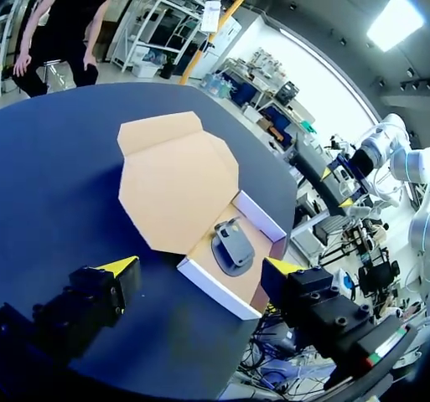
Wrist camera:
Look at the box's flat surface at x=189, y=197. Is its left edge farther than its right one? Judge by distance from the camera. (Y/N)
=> N
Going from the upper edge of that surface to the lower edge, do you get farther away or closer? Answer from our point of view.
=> Closer
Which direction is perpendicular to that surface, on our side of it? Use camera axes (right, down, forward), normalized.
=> x=0.76, y=-0.30, z=-0.58
